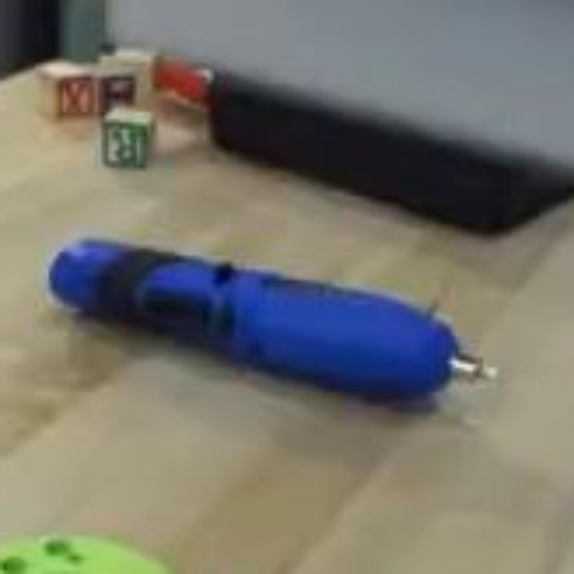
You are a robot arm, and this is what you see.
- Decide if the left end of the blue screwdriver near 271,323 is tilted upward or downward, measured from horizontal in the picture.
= Upward
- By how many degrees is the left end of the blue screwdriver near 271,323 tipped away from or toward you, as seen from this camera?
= Away from me by 22 deg
